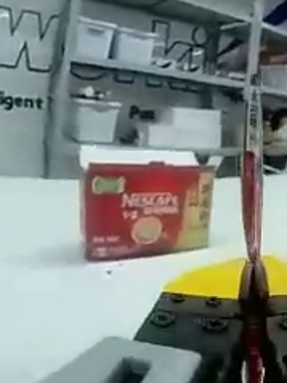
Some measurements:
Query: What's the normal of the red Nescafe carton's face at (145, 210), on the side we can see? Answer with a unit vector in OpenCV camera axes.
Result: x=0.37, y=0.28, z=-0.88
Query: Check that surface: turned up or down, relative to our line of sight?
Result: down
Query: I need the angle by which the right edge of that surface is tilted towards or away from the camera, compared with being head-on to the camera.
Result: 24 deg away
